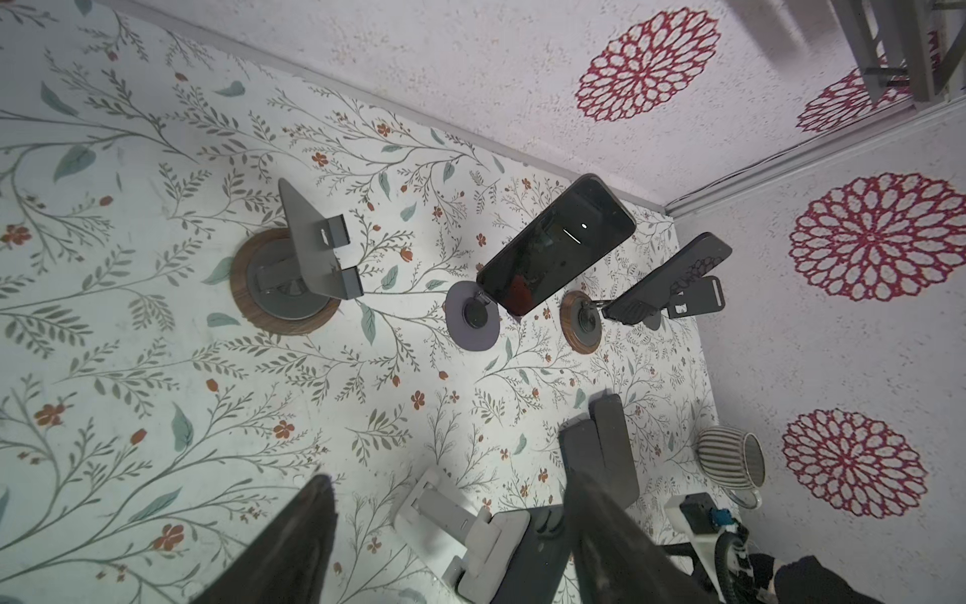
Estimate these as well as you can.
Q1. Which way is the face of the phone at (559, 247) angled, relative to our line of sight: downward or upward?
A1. Down

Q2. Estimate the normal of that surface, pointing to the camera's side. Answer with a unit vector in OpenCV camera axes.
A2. [-0.06, 0.62, -0.78]

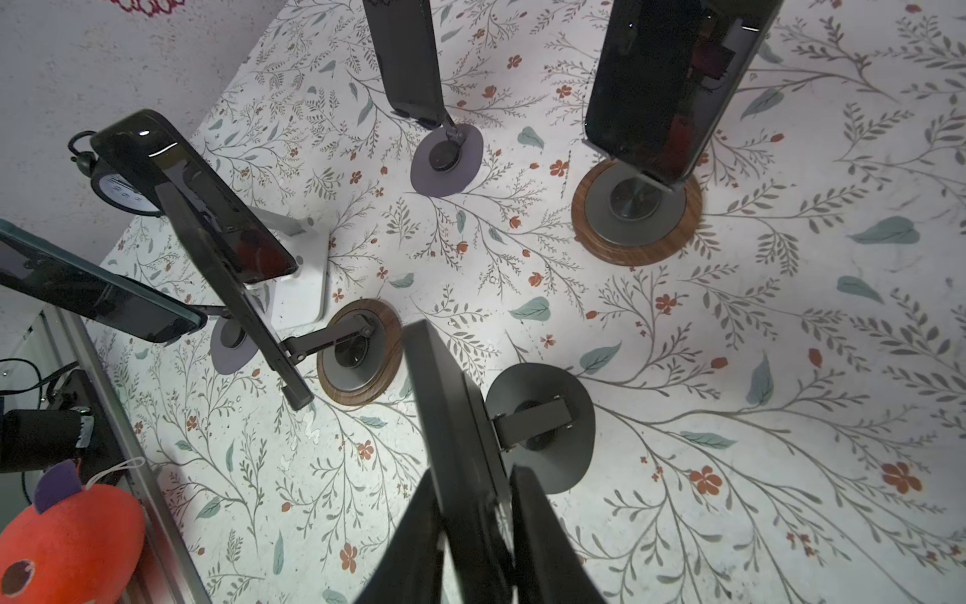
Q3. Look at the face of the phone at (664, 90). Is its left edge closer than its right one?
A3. No

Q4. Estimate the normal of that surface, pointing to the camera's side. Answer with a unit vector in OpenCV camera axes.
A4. [-0.77, 0.53, -0.36]

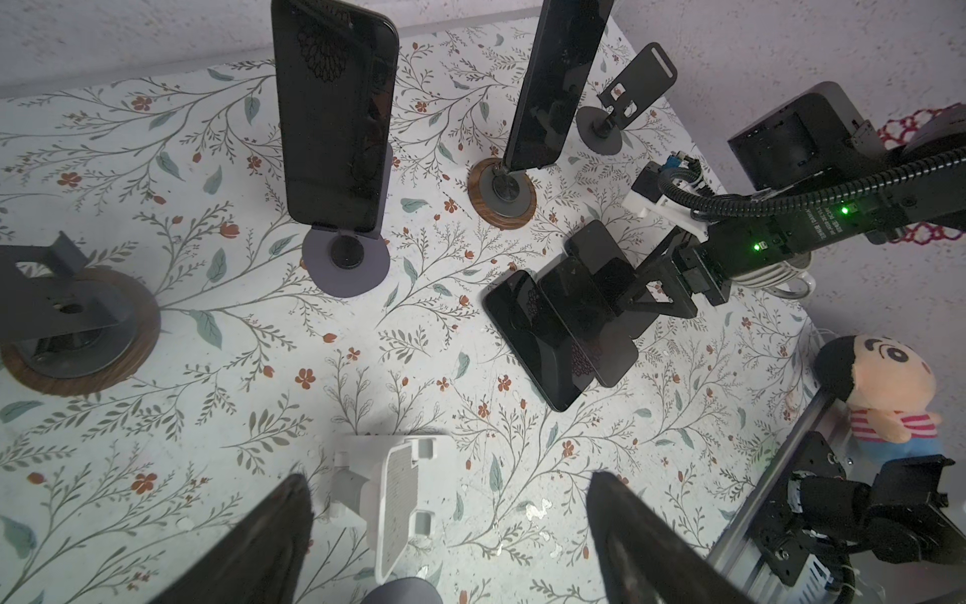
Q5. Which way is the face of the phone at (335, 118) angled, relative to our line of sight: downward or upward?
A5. Down

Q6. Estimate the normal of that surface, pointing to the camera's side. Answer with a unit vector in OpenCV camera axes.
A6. [0.16, 0.75, -0.64]

